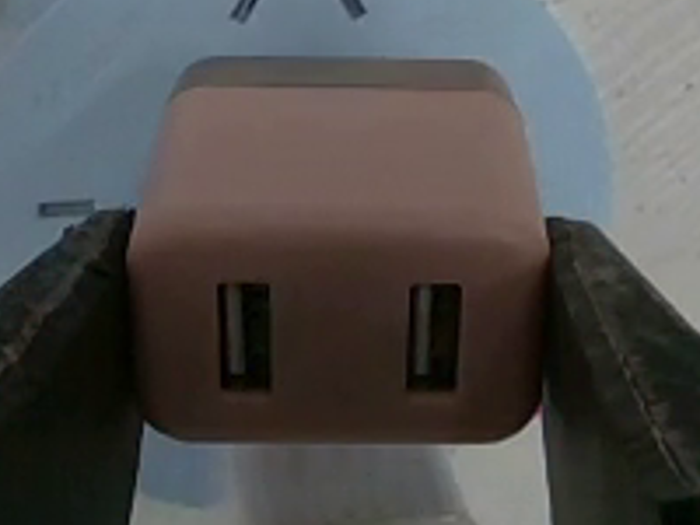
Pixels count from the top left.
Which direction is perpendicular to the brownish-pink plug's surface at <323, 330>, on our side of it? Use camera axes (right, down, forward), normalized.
(-0.02, 0.45, -0.89)
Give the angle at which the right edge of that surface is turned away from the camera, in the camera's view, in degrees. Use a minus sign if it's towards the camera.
-3
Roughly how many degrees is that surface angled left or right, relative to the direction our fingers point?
1° right
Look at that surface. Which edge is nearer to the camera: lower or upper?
the upper edge
